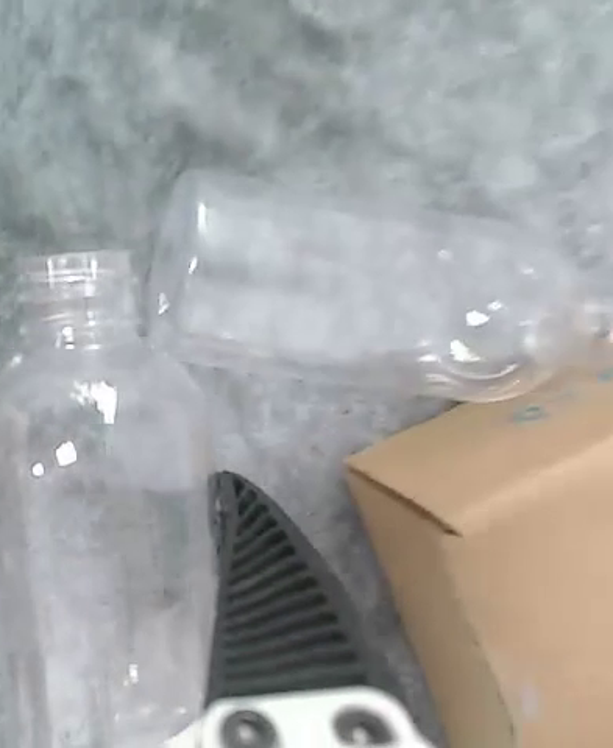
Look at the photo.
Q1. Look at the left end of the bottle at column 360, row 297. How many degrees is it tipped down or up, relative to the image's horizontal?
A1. 11 degrees up

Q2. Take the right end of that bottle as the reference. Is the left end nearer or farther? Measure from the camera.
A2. nearer

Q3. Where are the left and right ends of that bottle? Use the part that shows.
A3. column 153, row 258 and column 606, row 345

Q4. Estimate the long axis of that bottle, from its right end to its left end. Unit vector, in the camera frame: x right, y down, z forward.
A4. x=-0.92, y=-0.17, z=-0.34

